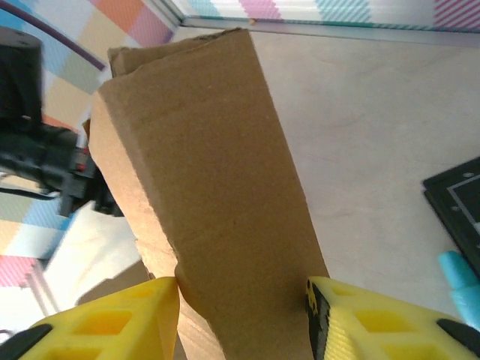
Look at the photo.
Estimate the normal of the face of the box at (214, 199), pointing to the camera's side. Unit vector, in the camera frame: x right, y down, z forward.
[0.39, 0.12, -0.91]

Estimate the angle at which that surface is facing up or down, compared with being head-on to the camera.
11 degrees down

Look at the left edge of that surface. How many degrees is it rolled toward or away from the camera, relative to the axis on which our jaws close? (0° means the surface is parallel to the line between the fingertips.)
23 degrees toward

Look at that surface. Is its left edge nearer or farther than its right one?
Nearer

